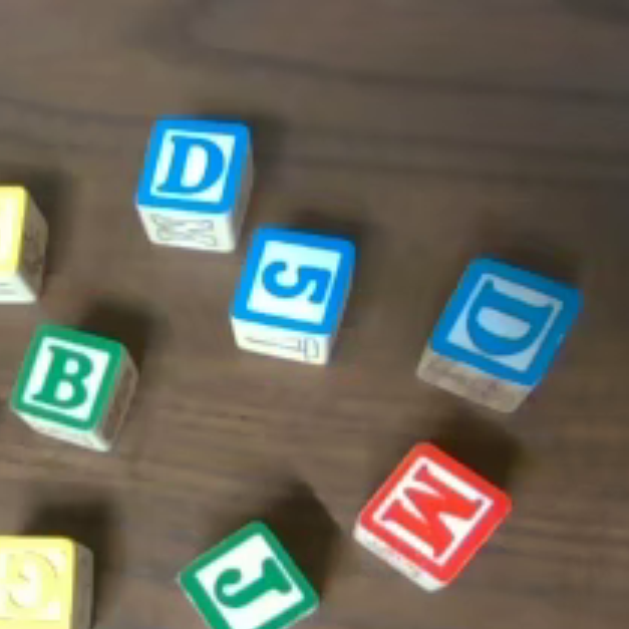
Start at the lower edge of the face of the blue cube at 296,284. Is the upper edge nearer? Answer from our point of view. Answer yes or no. No.
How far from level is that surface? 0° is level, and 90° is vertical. 1°.
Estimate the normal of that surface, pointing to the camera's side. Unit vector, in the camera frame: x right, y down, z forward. (-0.02, -0.32, -0.95)
